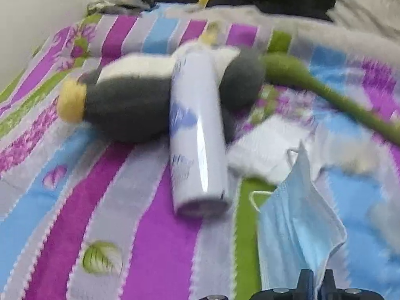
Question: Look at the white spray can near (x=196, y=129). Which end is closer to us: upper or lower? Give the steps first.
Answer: Ends: upper (x=197, y=42); lower (x=202, y=217)
Axis, lower to upper (right, down, forward): [-0.06, -0.84, 0.54]
Result: lower

